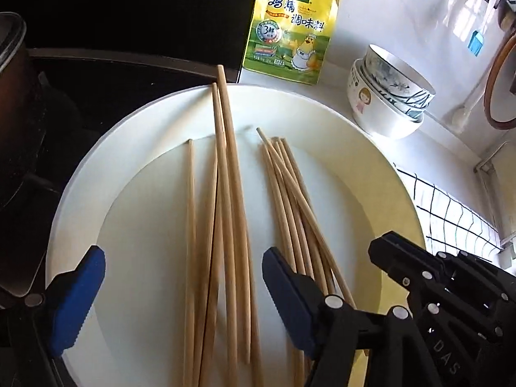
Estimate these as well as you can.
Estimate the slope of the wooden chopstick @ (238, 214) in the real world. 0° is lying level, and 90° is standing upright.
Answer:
18 degrees
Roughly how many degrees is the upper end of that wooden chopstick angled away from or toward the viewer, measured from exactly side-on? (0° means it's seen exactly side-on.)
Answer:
Away from the viewer by 4 degrees
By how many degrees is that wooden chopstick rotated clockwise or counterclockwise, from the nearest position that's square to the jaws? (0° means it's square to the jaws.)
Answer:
Counterclockwise by 5 degrees
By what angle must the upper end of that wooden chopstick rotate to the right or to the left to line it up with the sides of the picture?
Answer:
Turn it to the right by 5 degrees
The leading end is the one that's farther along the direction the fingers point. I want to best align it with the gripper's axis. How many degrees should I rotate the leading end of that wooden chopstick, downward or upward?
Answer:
Turn it downward by 64 degrees
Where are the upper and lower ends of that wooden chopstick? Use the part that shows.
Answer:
(219, 65) and (245, 363)
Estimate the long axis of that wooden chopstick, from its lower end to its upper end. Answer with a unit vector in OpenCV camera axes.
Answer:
(-0.11, -0.99, 0.12)
